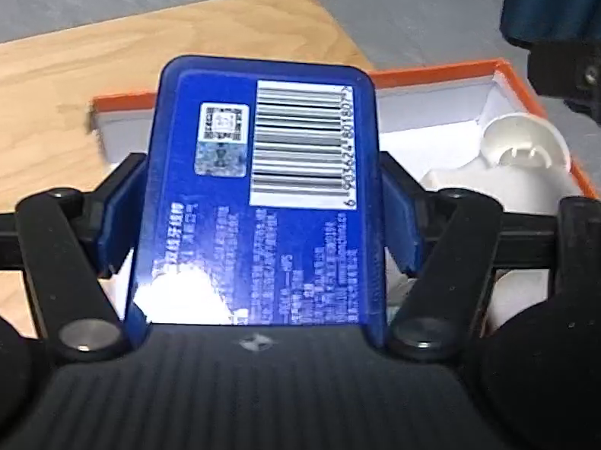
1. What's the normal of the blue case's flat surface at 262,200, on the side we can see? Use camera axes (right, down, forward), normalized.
(0.11, -0.33, -0.94)
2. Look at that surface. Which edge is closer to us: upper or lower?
Lower.
